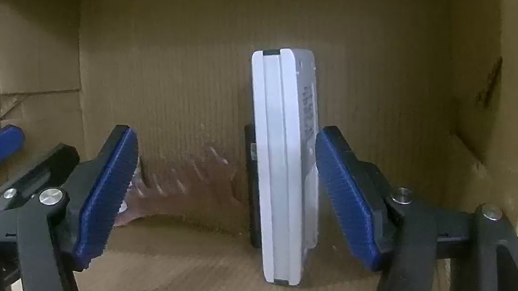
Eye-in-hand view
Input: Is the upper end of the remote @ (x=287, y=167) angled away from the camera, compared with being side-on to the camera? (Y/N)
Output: N
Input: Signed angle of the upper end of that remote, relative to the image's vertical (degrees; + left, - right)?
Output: 1
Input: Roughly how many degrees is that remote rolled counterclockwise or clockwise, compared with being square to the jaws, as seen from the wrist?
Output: Counterclockwise by 4 degrees.
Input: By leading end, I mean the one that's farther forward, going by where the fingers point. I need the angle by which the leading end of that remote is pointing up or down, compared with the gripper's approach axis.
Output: Up by 72 degrees.
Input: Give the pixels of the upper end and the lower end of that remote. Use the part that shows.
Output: (x=282, y=48) and (x=287, y=285)
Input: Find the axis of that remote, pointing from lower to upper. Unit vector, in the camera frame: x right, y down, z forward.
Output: [-0.05, -0.97, -0.25]
